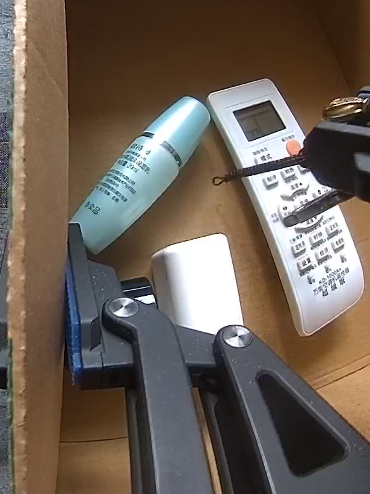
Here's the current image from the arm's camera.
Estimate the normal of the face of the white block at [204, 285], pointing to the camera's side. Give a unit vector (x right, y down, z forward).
[0.30, -0.17, -0.94]

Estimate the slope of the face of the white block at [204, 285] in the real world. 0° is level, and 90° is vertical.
4 degrees

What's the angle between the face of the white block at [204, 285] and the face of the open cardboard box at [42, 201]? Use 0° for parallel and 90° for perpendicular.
77 degrees

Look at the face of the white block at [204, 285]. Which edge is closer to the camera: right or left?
Left

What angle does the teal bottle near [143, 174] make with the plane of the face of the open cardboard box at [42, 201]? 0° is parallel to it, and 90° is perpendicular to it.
44 degrees

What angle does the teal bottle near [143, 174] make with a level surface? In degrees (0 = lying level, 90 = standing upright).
4 degrees

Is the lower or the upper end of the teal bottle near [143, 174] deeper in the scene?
Upper

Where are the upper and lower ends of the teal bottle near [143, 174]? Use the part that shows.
[202, 102] and [81, 243]

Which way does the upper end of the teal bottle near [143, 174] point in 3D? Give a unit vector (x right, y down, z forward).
[0.62, -0.76, 0.22]

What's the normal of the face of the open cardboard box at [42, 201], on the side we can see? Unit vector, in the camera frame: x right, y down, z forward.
[0.99, -0.09, 0.09]

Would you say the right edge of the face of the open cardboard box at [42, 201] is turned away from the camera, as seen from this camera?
Yes

